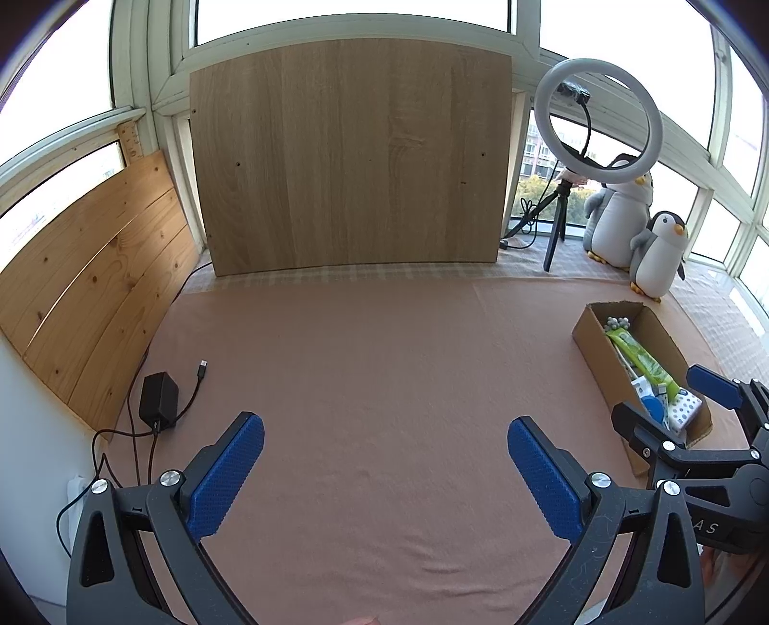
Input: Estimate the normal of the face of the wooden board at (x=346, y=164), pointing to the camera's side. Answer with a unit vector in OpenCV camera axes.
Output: x=0.07, y=0.53, z=-0.84
